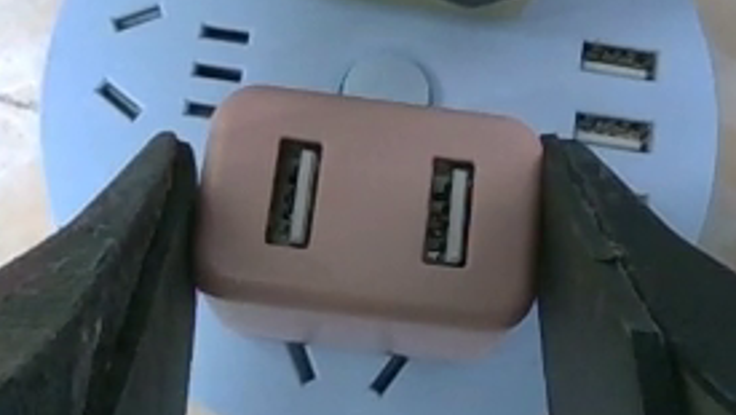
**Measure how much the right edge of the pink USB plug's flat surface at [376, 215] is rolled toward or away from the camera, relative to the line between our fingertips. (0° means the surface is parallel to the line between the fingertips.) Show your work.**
Normal (right, down, forward): x=0.00, y=-0.29, z=-0.96
Line between the fingertips: x=1.00, y=0.01, z=-0.03
Result: 1° away.

